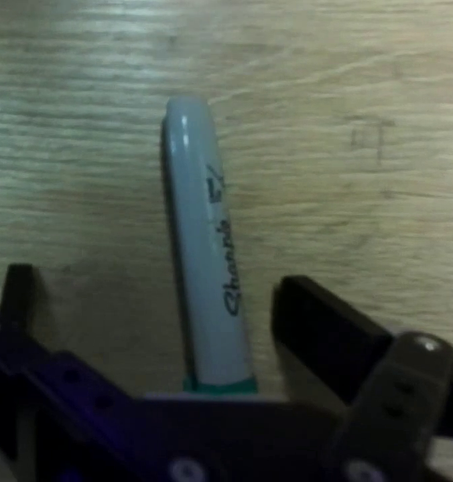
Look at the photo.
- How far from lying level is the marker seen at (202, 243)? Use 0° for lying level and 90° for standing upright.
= 4°.
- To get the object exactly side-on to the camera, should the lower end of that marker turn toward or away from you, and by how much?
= Turn it away from me by 2°.
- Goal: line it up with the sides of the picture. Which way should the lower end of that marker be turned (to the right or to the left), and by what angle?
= Turn it left by 7°.
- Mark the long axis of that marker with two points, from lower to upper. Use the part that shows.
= (220, 393) and (185, 95)
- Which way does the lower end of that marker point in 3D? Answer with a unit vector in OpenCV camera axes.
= [0.11, 0.99, -0.03]
